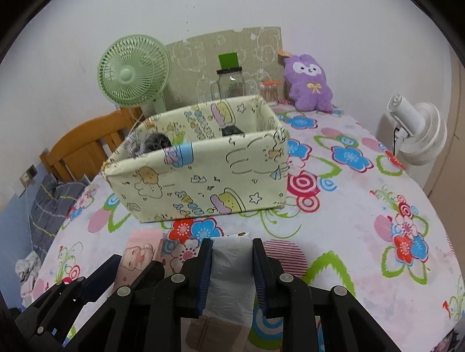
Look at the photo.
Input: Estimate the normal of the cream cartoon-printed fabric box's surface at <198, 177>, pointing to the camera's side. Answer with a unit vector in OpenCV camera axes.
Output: [0.04, 0.63, -0.78]
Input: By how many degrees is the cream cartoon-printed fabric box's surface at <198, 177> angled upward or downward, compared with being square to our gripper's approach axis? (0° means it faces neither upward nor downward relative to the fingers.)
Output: Down by 31 deg
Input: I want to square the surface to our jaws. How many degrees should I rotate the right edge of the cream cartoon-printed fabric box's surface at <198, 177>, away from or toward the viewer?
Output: Turn it toward the viewer by 2 deg
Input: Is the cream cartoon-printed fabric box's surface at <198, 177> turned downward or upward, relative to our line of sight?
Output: Down
